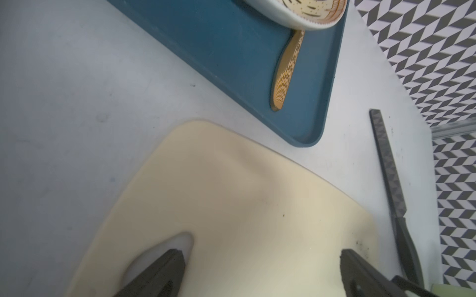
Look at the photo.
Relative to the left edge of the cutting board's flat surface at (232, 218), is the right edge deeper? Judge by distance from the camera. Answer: yes
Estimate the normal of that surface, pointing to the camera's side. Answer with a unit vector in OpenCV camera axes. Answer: [0.52, -0.17, -0.84]
